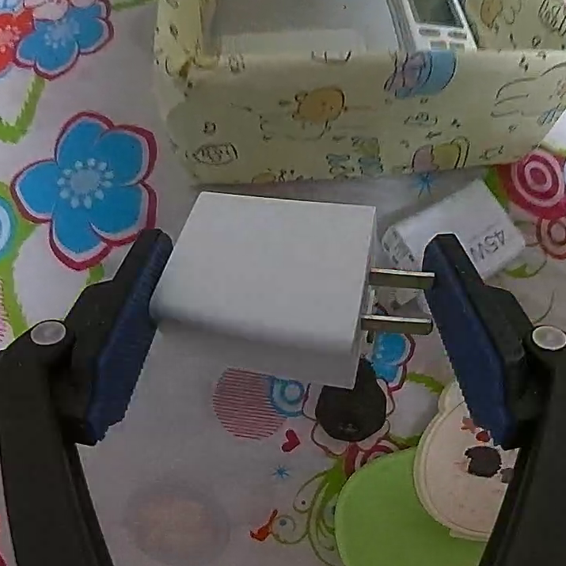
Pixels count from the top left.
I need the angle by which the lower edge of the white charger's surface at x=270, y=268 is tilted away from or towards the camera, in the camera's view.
26° towards the camera
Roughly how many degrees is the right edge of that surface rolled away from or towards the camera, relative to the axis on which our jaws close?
6° towards the camera
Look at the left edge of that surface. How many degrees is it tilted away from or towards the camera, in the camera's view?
8° away from the camera
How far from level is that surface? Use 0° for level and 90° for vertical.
12°
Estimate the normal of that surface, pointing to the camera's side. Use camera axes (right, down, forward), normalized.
x=-0.10, y=-0.40, z=-0.91
